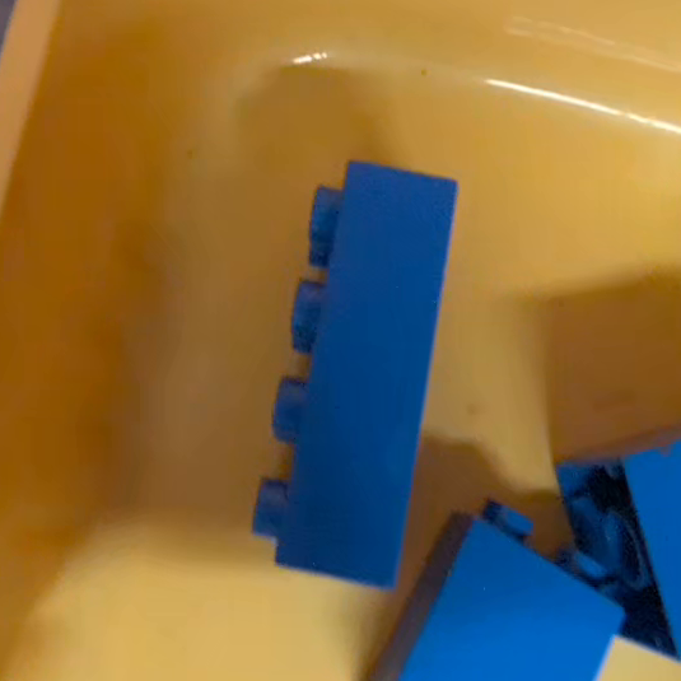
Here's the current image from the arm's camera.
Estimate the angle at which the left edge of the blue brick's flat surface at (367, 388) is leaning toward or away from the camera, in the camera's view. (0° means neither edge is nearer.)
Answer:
4 deg toward the camera.
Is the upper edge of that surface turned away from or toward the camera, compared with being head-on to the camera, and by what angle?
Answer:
6 deg away from the camera.
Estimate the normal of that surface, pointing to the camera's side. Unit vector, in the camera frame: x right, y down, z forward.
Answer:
x=0.03, y=-0.16, z=-0.99
